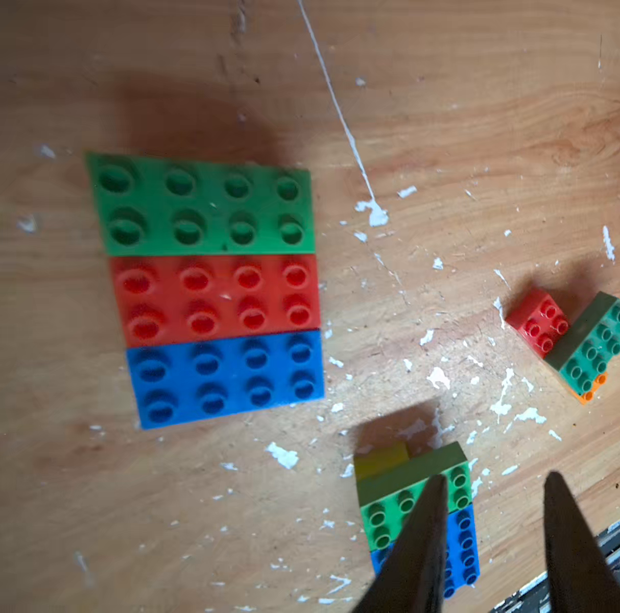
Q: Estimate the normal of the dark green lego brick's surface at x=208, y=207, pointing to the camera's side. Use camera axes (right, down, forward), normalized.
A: x=-0.02, y=0.30, z=-0.95
